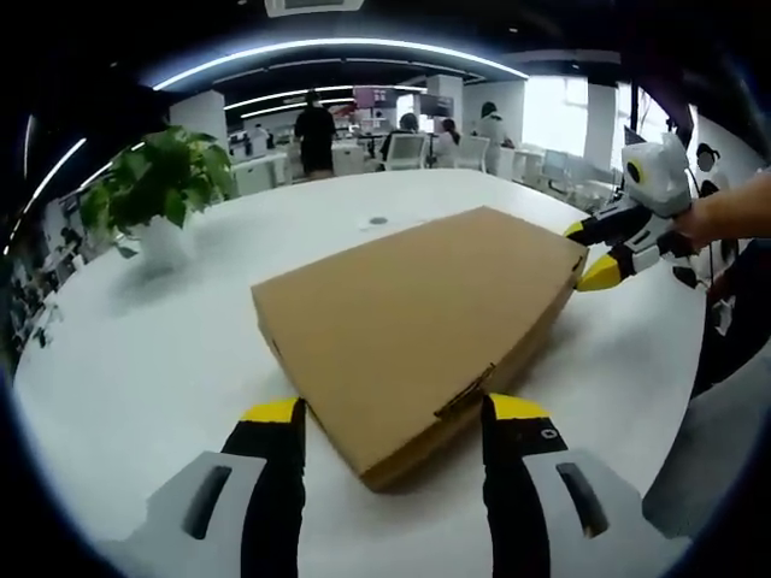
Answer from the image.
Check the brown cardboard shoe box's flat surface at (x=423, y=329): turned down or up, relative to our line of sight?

Up

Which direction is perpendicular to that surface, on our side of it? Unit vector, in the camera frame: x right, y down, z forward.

(-0.03, -0.79, -0.61)

